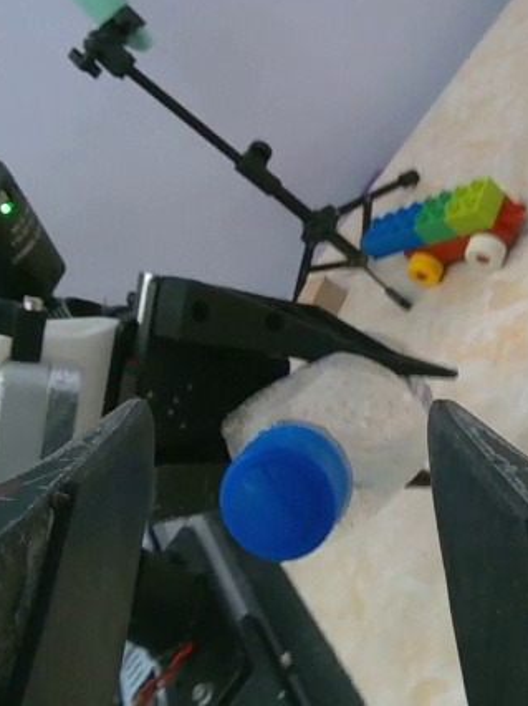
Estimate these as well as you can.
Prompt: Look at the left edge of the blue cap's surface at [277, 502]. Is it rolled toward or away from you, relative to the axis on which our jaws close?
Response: away from me

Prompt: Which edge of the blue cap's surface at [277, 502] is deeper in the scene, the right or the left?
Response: the left edge

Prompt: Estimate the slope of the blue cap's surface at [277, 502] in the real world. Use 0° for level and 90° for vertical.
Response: 60°

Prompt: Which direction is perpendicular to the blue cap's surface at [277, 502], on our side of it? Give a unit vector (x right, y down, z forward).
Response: (-0.23, 0.06, -0.97)

